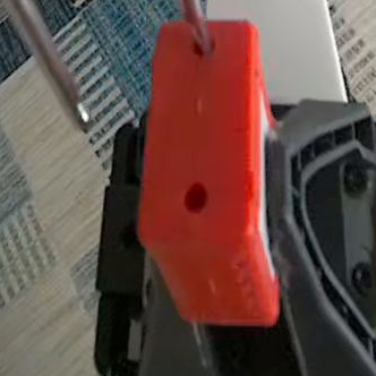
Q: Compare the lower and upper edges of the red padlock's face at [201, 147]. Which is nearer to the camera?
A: lower
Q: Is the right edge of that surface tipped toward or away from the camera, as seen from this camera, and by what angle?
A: 4 degrees toward
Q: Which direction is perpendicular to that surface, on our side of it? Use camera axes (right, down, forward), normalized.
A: [-0.08, -0.35, -0.93]
